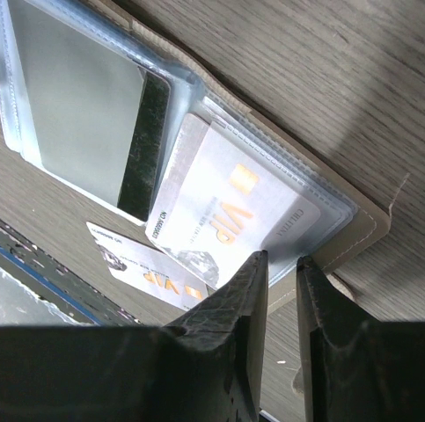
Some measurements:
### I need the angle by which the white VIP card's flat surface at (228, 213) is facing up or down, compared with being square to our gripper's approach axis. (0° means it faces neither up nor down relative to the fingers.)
up by 7°

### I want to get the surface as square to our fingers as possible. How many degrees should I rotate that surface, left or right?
turn it right by 24°

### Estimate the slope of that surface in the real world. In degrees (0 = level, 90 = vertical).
2°

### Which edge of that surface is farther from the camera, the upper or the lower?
lower

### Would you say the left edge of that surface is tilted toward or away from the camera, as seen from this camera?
away

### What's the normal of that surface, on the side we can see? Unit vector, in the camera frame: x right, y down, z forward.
x=-0.52, y=0.61, z=-0.59

